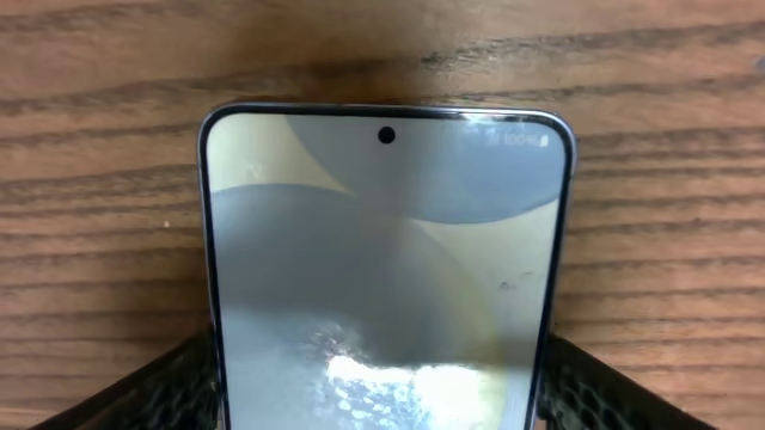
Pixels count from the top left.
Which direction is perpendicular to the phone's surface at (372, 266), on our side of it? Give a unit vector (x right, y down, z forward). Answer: (0.00, 0.27, -0.96)
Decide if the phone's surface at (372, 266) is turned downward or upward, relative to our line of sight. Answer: downward
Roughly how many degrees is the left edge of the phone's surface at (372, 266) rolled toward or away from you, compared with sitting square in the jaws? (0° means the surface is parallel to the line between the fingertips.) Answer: 0 deg
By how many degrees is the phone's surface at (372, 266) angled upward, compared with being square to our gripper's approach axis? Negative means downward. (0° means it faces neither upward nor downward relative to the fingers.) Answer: 10
